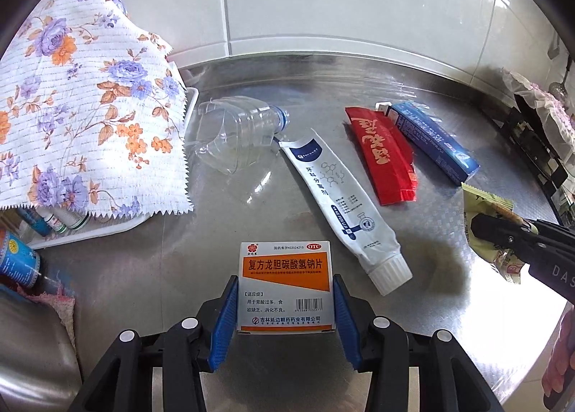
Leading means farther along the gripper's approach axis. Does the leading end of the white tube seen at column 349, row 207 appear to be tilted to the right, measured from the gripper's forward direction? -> Nope
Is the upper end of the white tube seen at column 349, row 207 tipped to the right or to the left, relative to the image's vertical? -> To the left
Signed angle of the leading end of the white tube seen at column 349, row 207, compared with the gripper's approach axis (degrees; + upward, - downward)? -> 37
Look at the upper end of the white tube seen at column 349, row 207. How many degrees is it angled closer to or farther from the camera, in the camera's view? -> 38° farther from the camera
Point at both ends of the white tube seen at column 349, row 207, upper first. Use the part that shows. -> column 293, row 131 and column 398, row 287
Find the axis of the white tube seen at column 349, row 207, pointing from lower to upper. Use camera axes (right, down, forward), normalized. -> (-0.33, -0.70, 0.63)
